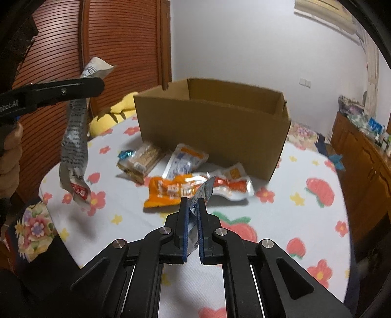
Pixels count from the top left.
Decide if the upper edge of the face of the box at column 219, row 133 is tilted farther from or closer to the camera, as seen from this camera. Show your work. Normal (right, down, forward): x=-0.46, y=0.59, z=-0.66
Result: closer to the camera
